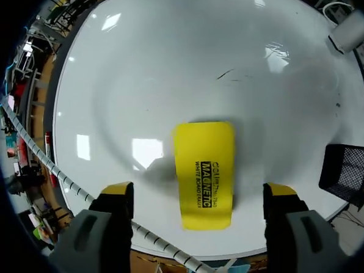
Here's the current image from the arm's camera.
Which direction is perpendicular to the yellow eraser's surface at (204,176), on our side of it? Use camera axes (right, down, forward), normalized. x=-0.22, y=0.03, z=-0.98
